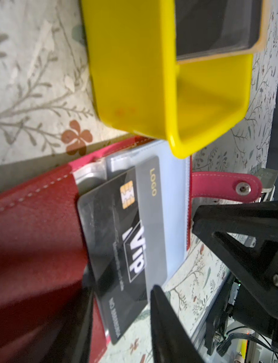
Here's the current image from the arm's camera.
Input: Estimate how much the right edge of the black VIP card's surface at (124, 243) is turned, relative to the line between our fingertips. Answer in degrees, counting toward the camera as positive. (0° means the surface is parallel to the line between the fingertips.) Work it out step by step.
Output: Normal (right, down, forward): x=0.78, y=0.17, z=-0.60
Line between the fingertips: x=0.99, y=0.00, z=0.10
Result: -46
